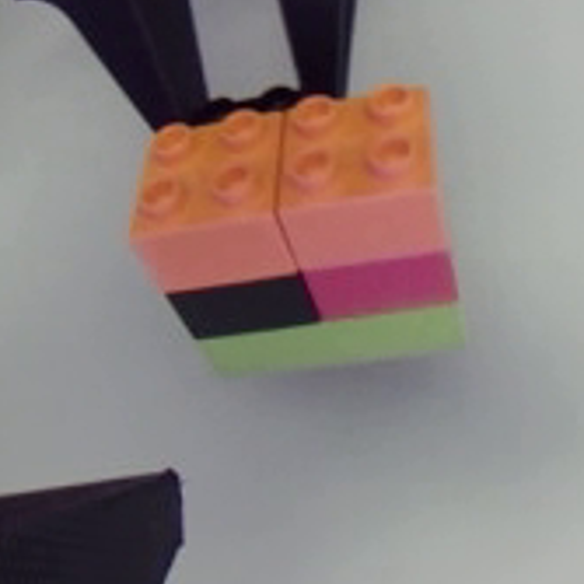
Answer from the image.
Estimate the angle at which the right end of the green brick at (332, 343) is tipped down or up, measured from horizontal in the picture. 7 deg up
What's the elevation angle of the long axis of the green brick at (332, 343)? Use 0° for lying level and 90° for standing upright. 1 deg
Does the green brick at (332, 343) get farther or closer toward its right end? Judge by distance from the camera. closer
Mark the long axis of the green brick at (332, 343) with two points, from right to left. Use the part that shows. (461, 326) and (203, 359)
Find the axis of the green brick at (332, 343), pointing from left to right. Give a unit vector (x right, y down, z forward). x=0.95, y=-0.14, z=-0.29
